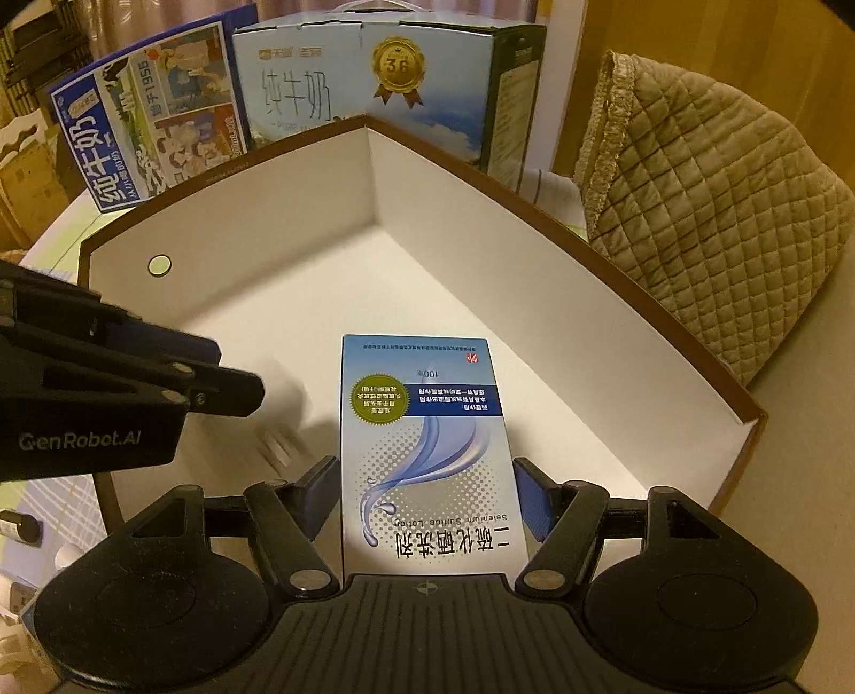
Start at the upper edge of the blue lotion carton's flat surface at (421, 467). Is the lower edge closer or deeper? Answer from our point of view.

closer

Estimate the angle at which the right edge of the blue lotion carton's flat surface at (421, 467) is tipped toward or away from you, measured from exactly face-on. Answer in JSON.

{"direction": "away", "degrees": 7}

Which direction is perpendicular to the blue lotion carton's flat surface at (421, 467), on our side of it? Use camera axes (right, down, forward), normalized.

x=0.13, y=-0.59, z=-0.80

